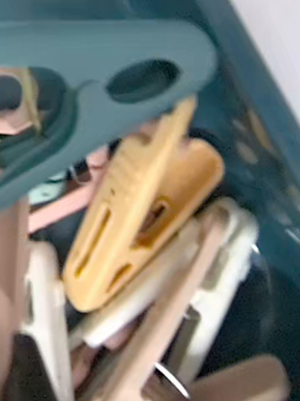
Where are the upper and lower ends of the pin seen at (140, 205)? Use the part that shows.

(210, 109) and (69, 301)

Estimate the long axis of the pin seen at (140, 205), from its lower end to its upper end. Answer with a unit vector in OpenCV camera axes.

[0.58, -0.74, -0.35]

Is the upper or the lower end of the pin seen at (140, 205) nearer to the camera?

Upper.

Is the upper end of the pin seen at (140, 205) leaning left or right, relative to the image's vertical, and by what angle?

Right by 36 degrees.

